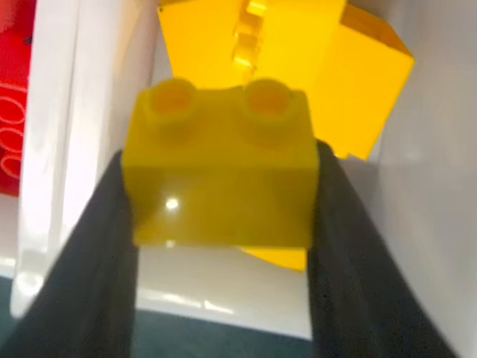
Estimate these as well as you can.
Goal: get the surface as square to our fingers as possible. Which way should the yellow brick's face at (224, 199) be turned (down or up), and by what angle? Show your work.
Normal (right, down, forward): x=0.02, y=0.72, z=-0.70
Fingers: x=-0.05, y=-0.82, z=0.57
Result: turn it down by 9 deg
